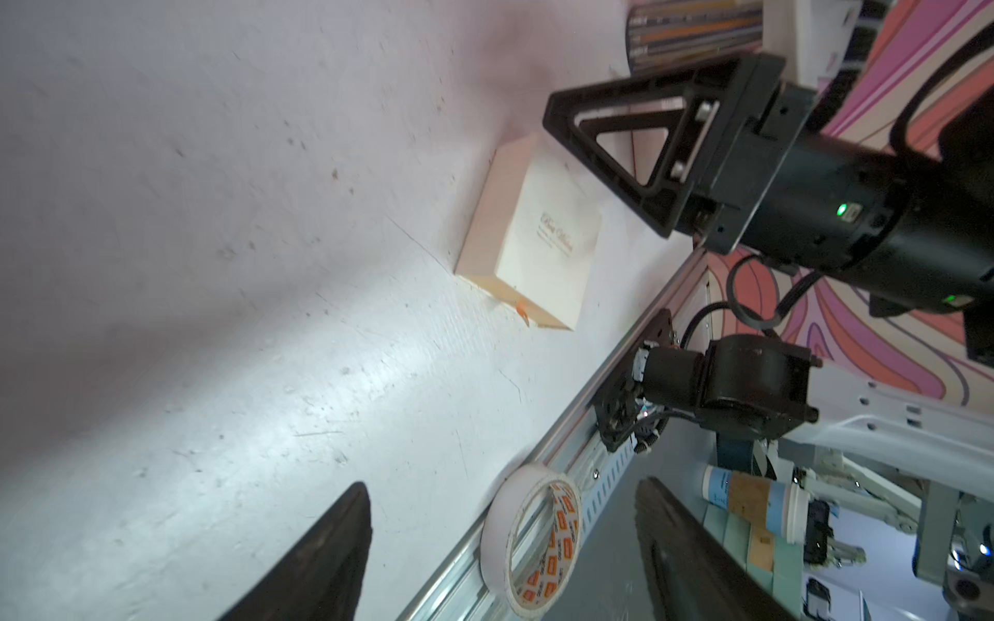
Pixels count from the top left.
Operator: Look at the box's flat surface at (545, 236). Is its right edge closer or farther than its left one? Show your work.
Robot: Normal (right, down, forward): [0.72, 0.07, -0.69]
Result: Farther
